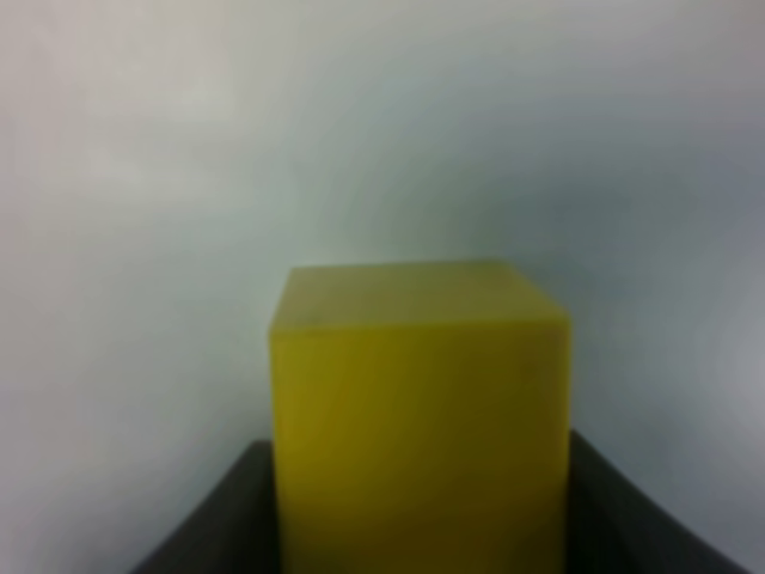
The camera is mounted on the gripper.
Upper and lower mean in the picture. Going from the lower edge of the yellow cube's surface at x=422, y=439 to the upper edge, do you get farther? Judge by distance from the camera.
no
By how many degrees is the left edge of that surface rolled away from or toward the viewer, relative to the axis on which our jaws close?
toward by 3°
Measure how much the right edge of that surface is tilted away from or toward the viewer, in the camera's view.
away by 8°
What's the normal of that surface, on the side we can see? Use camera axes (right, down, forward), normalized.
x=0.08, y=0.11, z=-0.99
